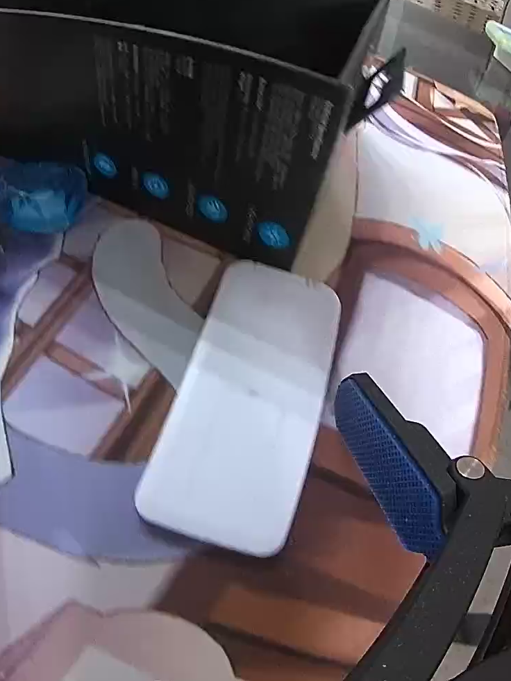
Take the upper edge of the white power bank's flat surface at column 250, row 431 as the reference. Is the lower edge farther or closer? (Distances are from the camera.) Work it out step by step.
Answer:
Normal (right, down, forward): [0.17, -0.46, -0.87]
Result: closer
